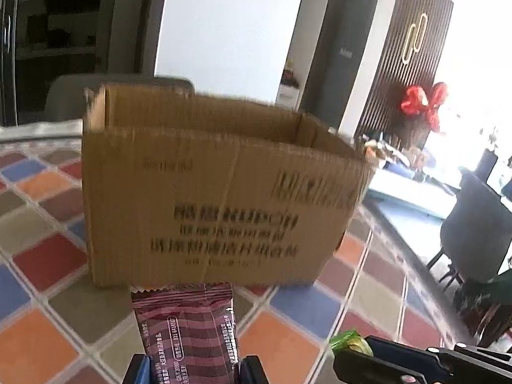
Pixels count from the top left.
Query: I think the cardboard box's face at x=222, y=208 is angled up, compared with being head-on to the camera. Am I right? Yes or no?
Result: no
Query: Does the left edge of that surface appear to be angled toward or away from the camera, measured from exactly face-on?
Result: toward
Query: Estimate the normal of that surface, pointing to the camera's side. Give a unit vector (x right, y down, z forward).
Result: (0.28, 0.53, -0.80)
